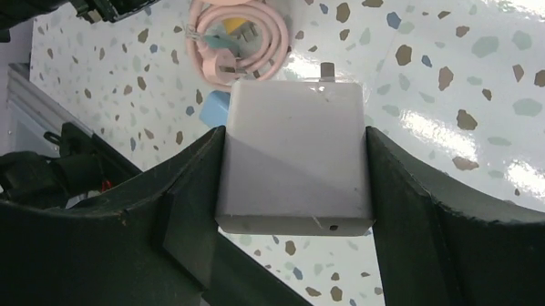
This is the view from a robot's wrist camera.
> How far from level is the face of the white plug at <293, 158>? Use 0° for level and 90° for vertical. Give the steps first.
Normal (right, down, forward): (-0.08, -0.32, -0.94)
Up: (-0.54, 0.29, -0.79)
Result: 46 degrees
